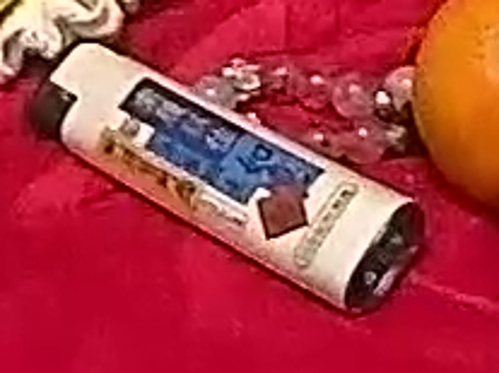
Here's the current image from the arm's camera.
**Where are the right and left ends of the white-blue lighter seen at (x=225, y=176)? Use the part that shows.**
(x=406, y=275) and (x=46, y=72)

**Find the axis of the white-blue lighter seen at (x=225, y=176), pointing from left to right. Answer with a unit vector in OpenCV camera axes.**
(0.68, 0.39, -0.62)

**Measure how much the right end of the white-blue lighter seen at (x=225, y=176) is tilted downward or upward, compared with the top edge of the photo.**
29° downward

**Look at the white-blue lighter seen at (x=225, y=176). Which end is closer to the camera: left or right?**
the right end

